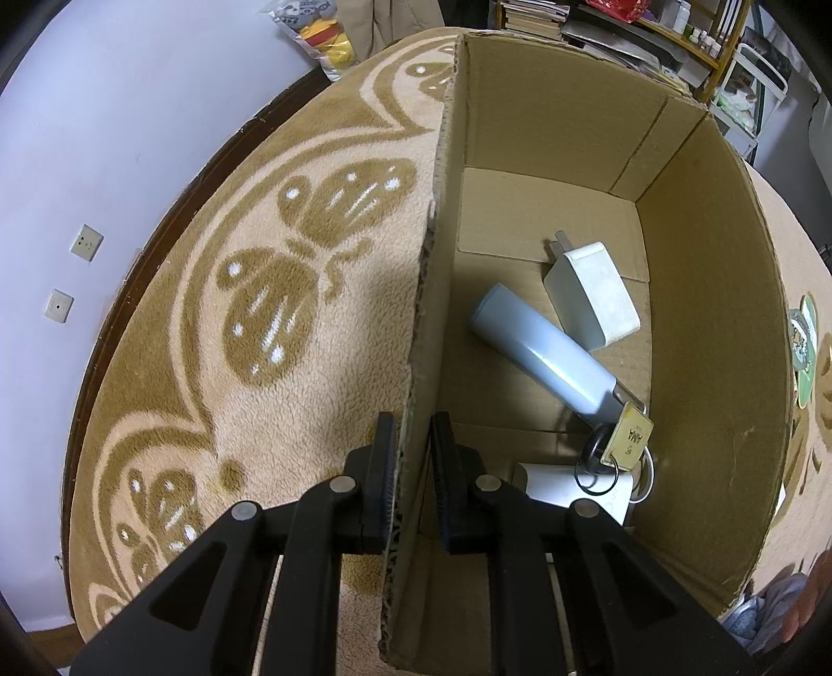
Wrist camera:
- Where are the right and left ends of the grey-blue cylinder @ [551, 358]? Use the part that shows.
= [620, 416] and [479, 303]
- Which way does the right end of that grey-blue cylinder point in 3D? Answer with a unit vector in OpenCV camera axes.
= [0.78, 0.60, -0.17]
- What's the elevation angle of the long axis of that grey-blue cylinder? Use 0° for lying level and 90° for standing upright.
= 5°
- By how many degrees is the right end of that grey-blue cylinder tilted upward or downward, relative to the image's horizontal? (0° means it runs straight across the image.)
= down by 39°
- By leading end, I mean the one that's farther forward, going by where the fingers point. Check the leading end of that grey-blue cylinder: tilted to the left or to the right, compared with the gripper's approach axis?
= left
